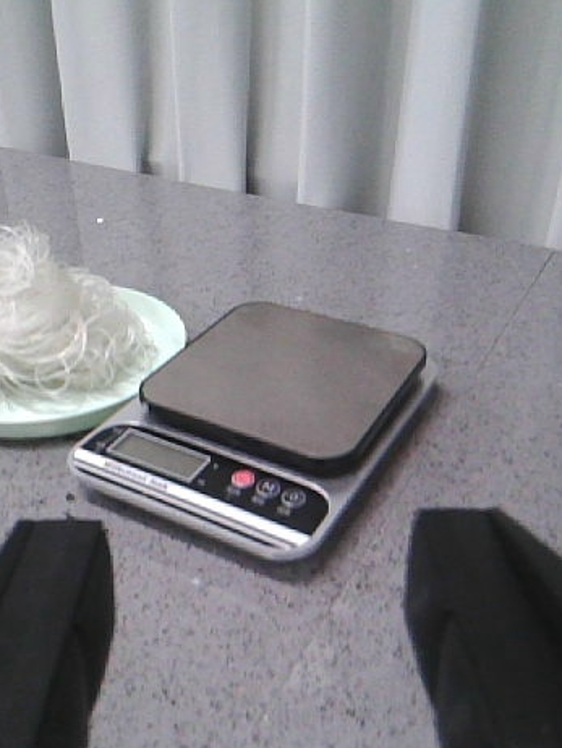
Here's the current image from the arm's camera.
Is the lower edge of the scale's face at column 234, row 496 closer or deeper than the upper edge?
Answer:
Closer
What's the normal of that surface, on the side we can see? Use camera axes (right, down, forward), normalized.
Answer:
[-0.03, -0.78, -0.62]
